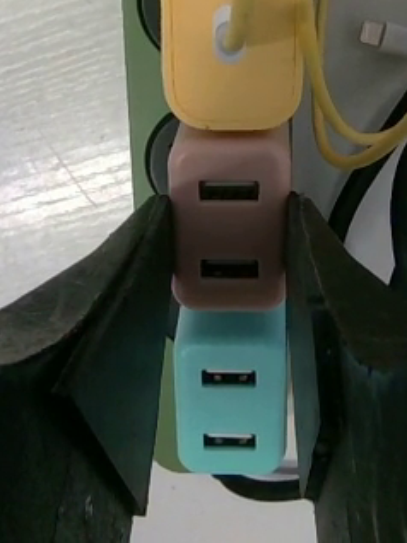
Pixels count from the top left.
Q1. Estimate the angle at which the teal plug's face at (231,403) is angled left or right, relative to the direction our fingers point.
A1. right by 3°

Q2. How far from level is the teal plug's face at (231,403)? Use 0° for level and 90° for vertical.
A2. 2°

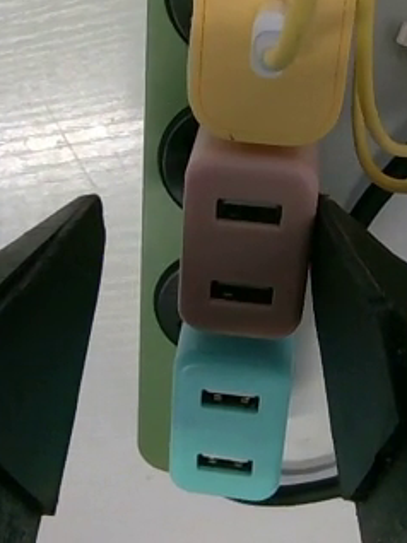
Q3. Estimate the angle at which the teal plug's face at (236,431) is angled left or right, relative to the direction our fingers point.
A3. left by 5°

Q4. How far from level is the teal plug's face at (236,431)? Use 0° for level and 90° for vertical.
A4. 6°

